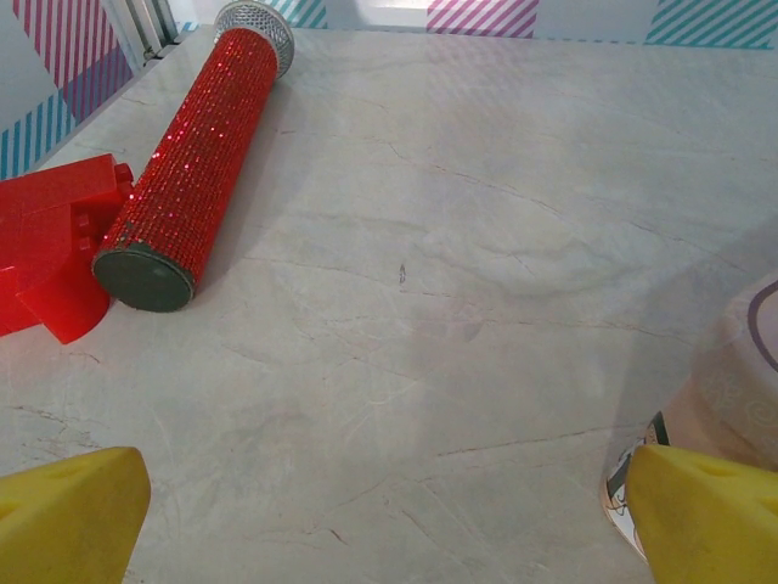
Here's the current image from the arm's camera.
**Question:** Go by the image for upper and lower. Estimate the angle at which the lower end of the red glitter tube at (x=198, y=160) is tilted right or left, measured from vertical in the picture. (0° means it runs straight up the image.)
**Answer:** left by 25 degrees

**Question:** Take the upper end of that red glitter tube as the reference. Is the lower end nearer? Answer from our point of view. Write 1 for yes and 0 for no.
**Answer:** 1

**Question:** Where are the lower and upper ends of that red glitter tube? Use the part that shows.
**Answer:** (x=132, y=306) and (x=269, y=7)

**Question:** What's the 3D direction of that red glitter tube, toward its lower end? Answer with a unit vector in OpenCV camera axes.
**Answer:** x=-0.04, y=0.79, z=-0.62

